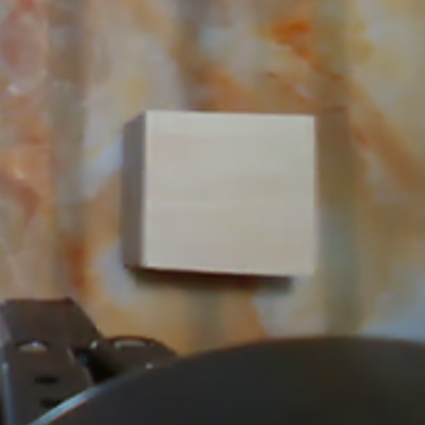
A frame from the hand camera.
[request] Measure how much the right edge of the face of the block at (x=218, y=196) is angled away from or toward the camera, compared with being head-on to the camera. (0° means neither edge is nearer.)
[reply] away from the camera by 14 deg
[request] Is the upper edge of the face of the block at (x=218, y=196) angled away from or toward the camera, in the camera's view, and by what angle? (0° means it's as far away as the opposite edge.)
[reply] away from the camera by 1 deg
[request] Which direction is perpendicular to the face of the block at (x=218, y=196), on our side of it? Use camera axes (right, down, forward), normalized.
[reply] [0.24, 0.00, -0.97]
